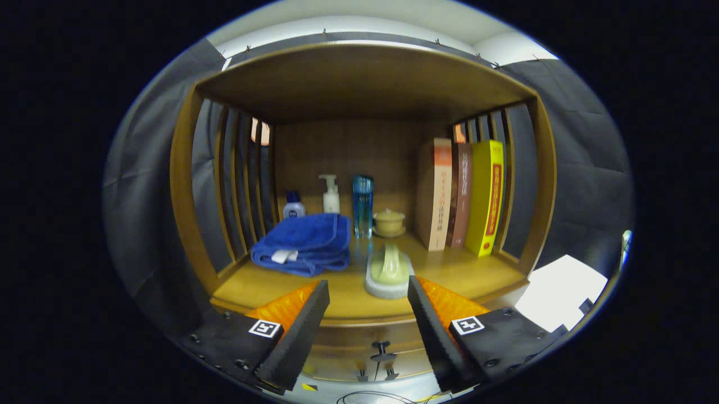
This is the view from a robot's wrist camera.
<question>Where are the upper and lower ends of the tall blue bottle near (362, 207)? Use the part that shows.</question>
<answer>(362, 175) and (363, 238)</answer>
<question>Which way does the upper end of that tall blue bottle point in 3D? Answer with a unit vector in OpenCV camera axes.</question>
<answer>(-0.02, -0.95, -0.31)</answer>
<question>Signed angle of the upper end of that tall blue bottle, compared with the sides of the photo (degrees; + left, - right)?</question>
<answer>1</answer>
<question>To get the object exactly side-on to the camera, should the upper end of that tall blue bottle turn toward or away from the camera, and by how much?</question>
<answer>turn it away from the camera by 21 degrees</answer>
